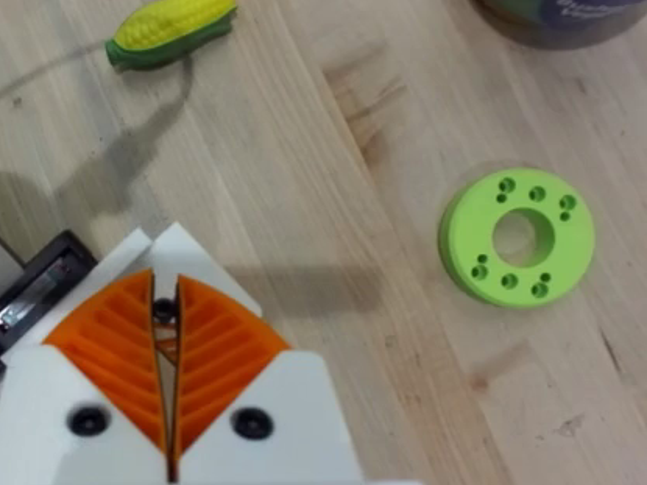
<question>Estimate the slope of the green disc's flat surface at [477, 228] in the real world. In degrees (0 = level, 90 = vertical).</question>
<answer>0 deg</answer>
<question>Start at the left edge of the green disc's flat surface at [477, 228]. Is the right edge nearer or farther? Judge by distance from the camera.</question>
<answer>farther</answer>
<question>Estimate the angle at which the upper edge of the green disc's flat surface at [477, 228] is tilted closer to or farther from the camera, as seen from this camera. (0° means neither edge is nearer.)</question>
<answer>farther by 5 deg</answer>
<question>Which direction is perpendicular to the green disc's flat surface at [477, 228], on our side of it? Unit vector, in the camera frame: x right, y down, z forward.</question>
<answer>(0.20, -0.06, -0.98)</answer>
